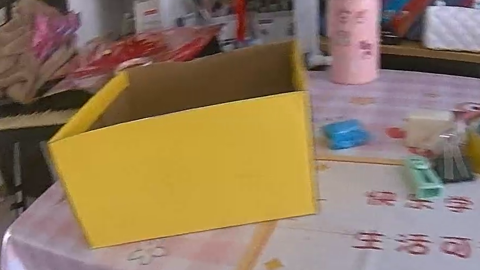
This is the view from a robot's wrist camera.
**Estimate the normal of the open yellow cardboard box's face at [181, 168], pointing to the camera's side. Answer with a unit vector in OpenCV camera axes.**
[-0.06, 0.43, -0.90]

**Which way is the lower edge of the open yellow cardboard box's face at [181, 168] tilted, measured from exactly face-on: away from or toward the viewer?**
Away

